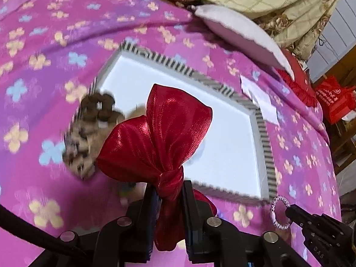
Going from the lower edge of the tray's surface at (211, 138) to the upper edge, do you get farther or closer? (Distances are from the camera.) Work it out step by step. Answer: Normal (right, down, forward): x=0.44, y=-0.48, z=-0.76
Result: farther
